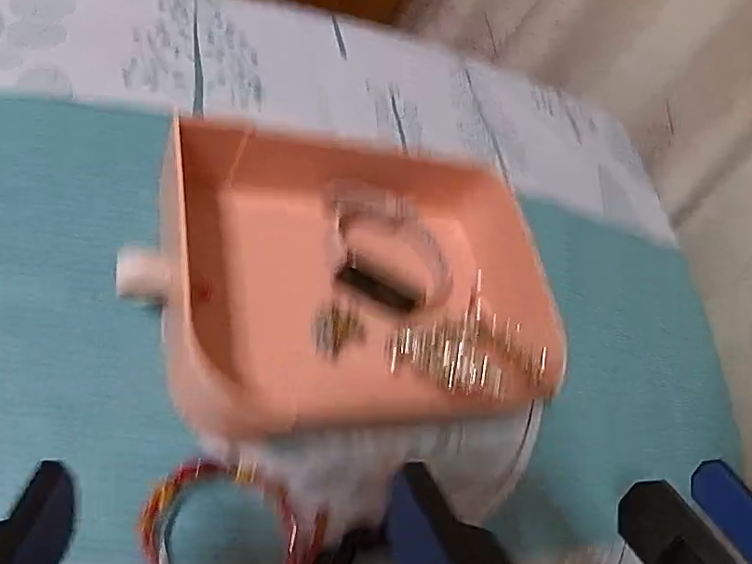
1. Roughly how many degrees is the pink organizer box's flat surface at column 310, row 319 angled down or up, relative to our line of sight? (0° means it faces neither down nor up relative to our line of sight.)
26 degrees up.
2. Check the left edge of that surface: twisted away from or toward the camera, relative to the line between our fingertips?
Toward the camera.
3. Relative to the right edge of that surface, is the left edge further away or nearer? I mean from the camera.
Nearer.
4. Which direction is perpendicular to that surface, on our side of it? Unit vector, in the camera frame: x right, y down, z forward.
[0.44, -0.47, -0.76]
